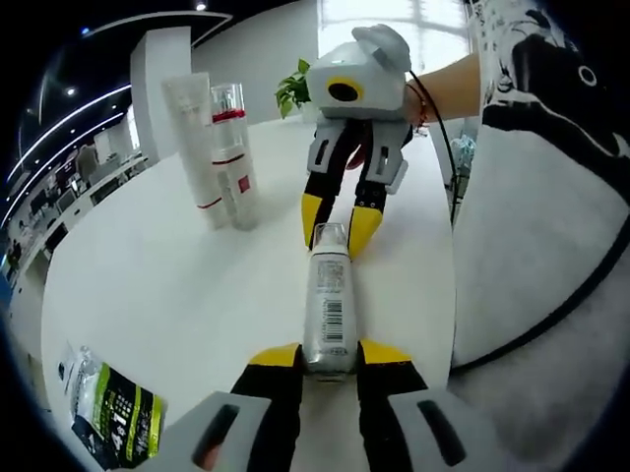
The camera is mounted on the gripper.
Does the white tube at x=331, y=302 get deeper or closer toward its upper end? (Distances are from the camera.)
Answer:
deeper
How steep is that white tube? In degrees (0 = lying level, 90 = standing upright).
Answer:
1°
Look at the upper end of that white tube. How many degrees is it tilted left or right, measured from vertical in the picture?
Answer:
right by 1°
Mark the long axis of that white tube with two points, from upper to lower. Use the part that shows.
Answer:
x=331, y=223 and x=330, y=381
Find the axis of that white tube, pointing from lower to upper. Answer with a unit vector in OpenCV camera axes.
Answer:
(0.06, -0.60, 0.79)
